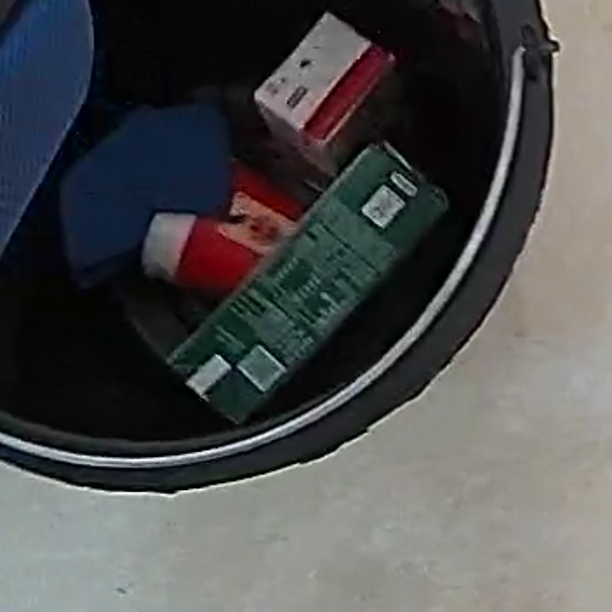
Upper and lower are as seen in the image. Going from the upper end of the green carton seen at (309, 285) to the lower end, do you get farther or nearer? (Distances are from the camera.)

farther

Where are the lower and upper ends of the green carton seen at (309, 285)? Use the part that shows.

(199, 398) and (416, 168)

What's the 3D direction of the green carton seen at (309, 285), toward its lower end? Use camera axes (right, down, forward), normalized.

x=-0.64, y=0.71, z=0.30

